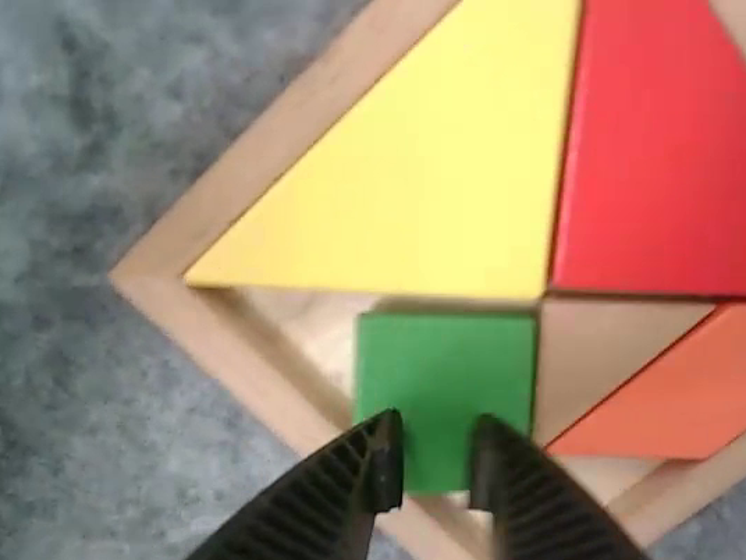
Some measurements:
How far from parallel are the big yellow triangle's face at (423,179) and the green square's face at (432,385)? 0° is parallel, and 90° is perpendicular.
11 deg.
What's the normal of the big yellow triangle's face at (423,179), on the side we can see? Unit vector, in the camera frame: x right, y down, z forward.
(-0.10, 0.23, -0.97)
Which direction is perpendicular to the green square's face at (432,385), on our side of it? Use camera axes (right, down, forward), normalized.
(-0.13, 0.05, -0.99)
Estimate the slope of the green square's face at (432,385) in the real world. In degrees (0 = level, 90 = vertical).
12 deg.
